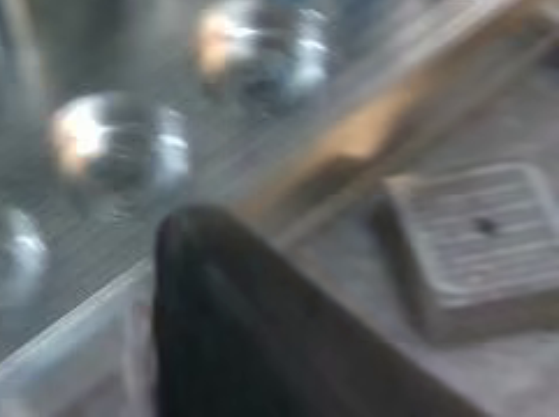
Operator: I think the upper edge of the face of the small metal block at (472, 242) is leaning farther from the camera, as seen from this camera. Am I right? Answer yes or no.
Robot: Yes.
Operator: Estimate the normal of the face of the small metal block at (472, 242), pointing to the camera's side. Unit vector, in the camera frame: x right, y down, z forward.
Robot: x=-0.01, y=-0.46, z=-0.89
